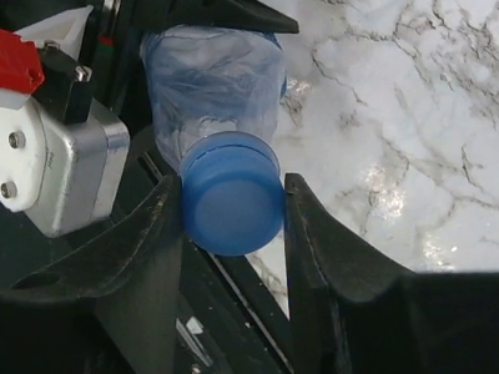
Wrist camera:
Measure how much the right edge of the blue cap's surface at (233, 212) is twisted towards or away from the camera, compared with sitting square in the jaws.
8° away from the camera
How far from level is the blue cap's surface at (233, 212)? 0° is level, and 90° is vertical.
31°
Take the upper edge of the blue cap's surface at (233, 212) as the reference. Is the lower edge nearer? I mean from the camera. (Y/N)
N
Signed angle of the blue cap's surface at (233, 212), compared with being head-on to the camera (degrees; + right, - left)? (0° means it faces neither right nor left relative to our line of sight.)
7
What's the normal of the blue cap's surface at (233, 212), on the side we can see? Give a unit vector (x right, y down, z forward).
x=0.13, y=0.47, z=-0.87
